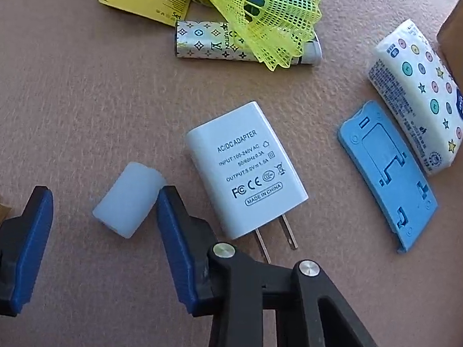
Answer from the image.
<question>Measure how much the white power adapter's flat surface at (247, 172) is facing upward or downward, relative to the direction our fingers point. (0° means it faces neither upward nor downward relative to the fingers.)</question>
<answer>40° up</answer>
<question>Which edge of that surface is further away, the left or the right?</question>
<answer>right</answer>
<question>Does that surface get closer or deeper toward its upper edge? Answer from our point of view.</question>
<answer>deeper</answer>
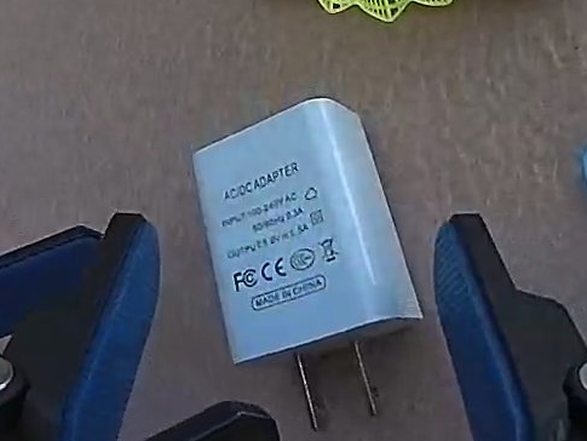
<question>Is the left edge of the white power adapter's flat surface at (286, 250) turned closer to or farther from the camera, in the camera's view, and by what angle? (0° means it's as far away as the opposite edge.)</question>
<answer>29° farther</answer>
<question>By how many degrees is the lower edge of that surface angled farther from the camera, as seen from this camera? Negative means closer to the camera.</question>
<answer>-8</answer>
